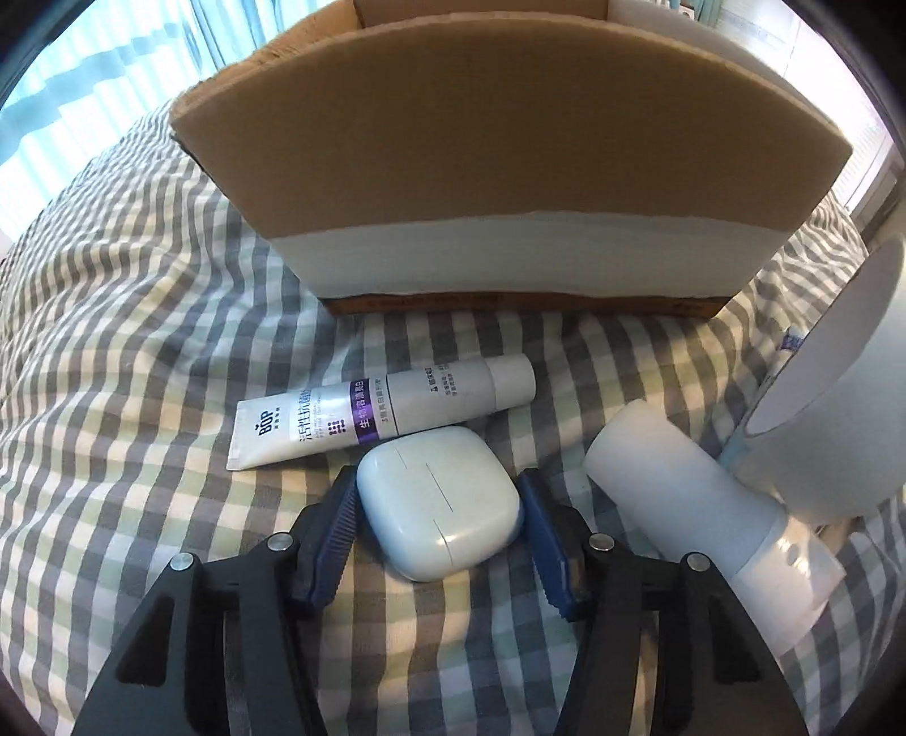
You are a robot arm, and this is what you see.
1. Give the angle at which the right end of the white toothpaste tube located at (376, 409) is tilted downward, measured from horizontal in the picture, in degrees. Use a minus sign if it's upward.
-12
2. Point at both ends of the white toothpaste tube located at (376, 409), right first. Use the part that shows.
(534, 374) and (220, 442)
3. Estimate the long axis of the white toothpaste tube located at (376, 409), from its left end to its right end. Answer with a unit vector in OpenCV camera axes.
[0.97, -0.20, 0.15]
